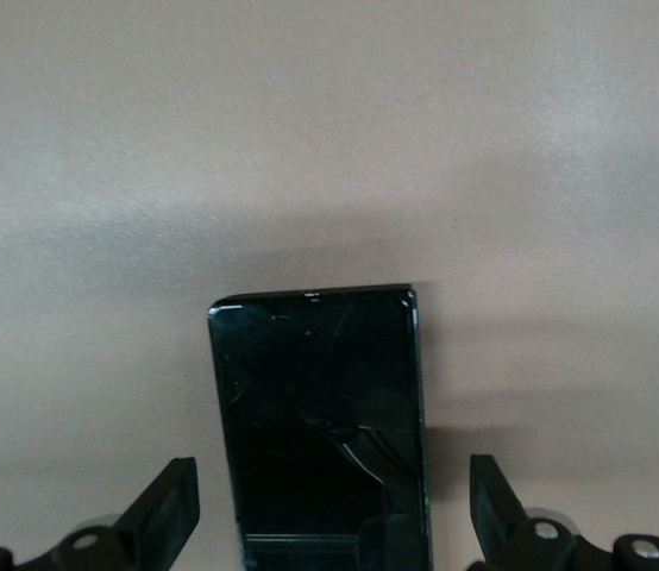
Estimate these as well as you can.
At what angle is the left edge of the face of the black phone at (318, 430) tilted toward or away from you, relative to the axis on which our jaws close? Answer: 5° away
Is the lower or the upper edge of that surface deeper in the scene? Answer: lower
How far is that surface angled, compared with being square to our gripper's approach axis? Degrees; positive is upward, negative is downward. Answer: -4
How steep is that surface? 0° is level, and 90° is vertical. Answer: 2°
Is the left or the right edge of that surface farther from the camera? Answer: left
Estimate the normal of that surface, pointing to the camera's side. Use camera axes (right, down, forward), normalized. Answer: x=-0.16, y=0.15, z=-0.98
